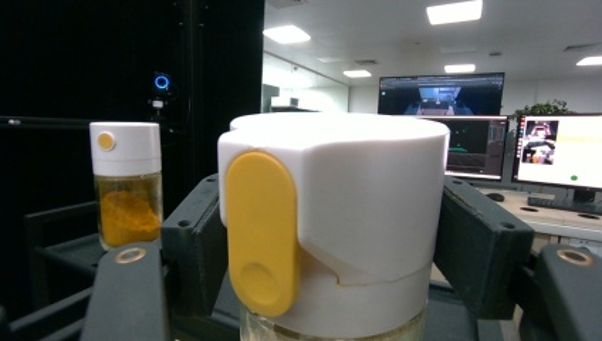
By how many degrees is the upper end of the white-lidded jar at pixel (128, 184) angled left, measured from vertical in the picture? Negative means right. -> 3
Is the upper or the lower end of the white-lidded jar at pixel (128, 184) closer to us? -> Upper.
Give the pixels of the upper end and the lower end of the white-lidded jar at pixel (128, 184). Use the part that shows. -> (126, 122) and (131, 246)
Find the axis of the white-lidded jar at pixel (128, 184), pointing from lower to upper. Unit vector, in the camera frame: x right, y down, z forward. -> (0.07, -0.98, -0.21)
